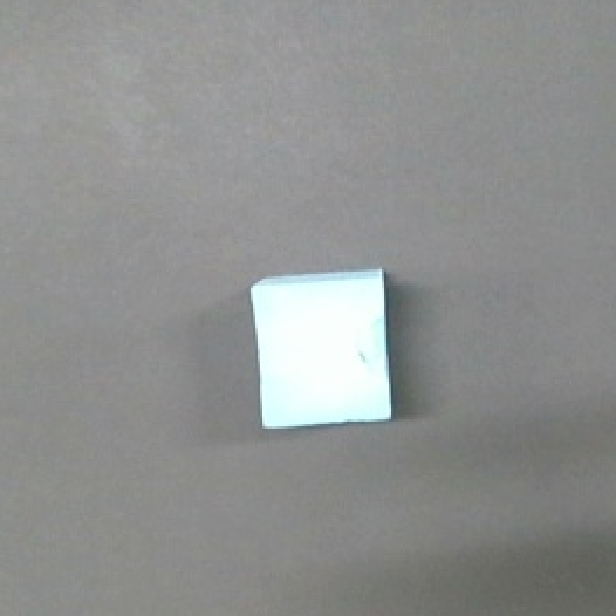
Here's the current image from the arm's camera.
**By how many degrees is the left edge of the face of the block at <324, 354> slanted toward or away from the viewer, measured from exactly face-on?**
1 degree away from the viewer

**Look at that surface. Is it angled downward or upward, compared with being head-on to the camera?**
downward

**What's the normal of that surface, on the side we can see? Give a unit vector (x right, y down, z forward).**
x=-0.04, y=0.14, z=-0.99

